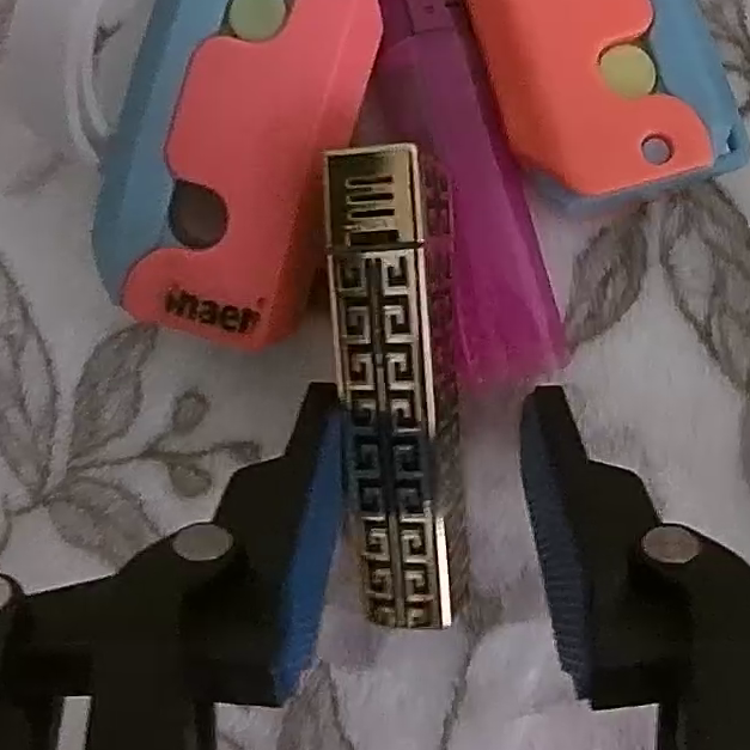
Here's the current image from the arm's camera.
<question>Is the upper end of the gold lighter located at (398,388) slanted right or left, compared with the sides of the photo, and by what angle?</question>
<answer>5° left.</answer>
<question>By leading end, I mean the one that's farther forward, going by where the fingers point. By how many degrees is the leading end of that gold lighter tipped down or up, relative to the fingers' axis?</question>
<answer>69° up.</answer>
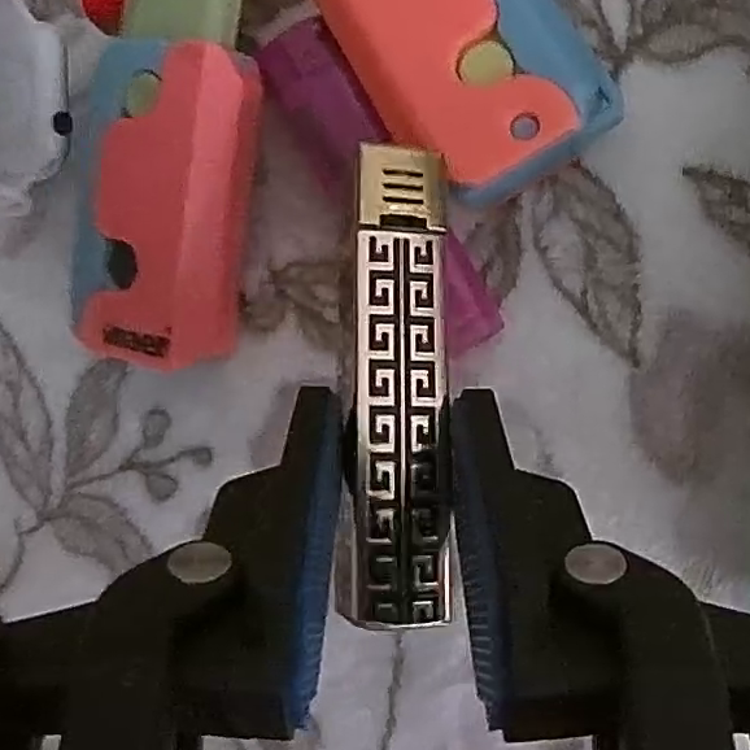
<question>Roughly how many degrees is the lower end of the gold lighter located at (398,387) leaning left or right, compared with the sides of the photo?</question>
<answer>1° left.</answer>
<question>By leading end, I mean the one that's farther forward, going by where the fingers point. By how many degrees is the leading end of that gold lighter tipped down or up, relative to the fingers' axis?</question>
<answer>57° up.</answer>
